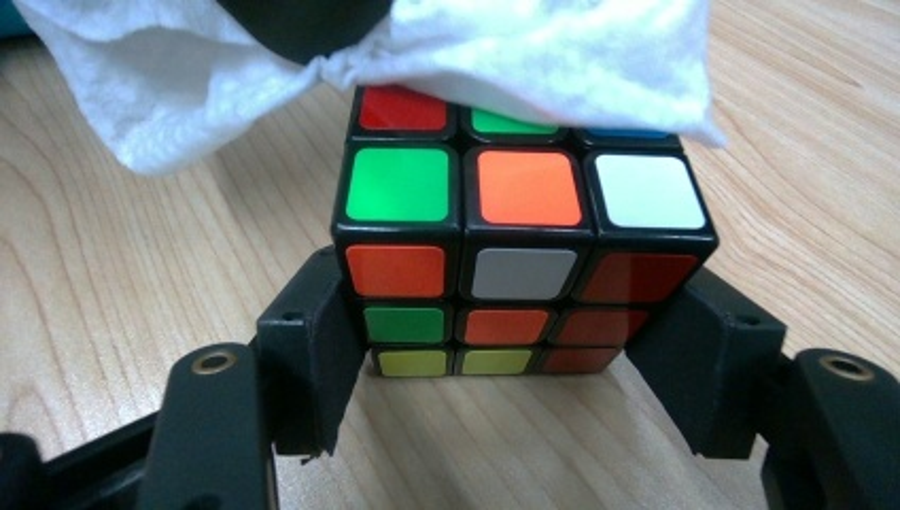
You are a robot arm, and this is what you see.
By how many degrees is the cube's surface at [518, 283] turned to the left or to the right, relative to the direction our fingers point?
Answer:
0°
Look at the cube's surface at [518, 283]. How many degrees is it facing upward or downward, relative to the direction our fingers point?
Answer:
down by 34°
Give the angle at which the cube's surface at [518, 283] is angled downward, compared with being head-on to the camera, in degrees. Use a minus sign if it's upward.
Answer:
55
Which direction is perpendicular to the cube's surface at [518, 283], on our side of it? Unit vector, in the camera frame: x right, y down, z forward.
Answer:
(0.01, 0.78, -0.62)
